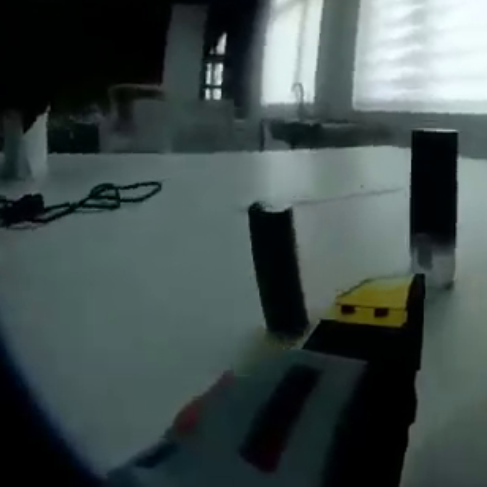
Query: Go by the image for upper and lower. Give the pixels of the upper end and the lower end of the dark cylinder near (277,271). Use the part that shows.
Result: (271,202) and (288,338)
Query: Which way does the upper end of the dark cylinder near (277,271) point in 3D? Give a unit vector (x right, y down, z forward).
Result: x=-0.07, y=-0.94, z=-0.32
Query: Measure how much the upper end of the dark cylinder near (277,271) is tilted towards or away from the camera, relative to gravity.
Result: Away by 3°
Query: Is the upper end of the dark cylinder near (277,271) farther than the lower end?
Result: No
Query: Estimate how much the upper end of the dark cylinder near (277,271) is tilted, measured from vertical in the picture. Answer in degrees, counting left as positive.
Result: 7
